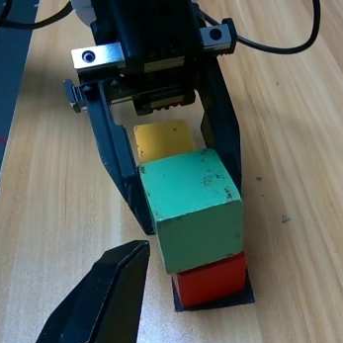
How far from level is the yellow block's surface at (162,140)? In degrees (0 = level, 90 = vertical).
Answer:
4 degrees
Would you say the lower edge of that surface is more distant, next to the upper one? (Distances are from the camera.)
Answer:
no
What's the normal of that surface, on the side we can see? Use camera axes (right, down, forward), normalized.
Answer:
x=-0.01, y=-0.71, z=-0.70
